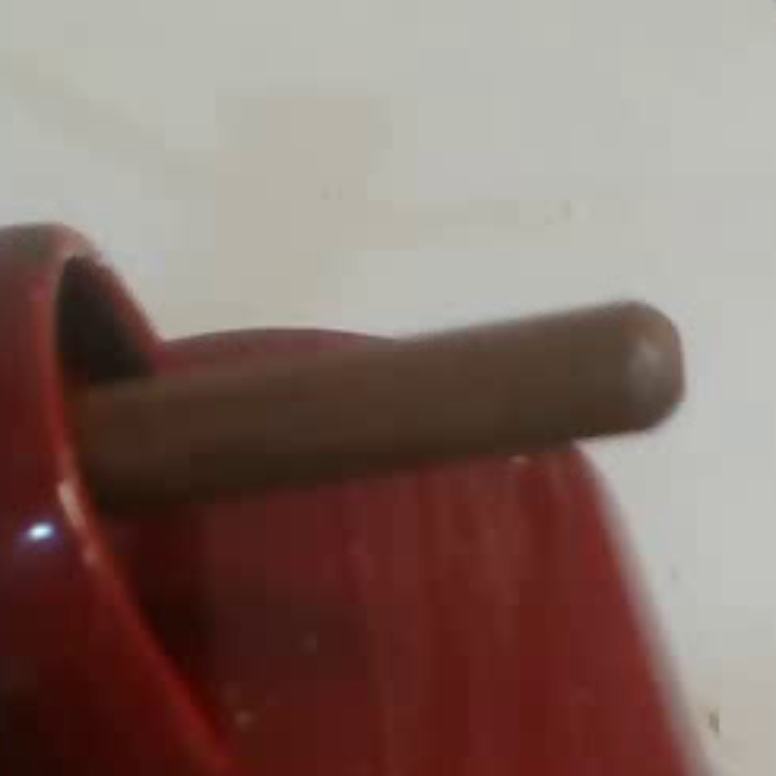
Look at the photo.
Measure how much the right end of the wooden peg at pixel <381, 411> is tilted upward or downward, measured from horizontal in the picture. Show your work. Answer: Ends: right <681, 357>; left <80, 464>
Result: 10° upward
